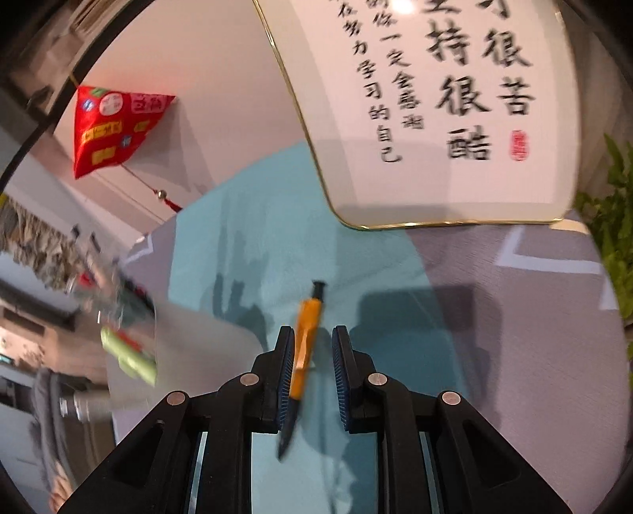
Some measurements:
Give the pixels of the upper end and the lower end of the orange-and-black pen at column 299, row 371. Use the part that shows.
column 315, row 280 and column 283, row 459
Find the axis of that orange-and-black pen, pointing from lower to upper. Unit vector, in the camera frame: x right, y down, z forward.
[0.17, -0.93, 0.32]
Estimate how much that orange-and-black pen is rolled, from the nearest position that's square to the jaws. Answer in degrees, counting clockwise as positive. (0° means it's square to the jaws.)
11
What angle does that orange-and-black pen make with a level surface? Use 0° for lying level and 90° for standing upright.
3°
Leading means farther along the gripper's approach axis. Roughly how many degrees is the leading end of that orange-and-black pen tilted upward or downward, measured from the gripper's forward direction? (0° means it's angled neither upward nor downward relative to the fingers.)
60° up
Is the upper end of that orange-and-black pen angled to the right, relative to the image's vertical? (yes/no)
Yes
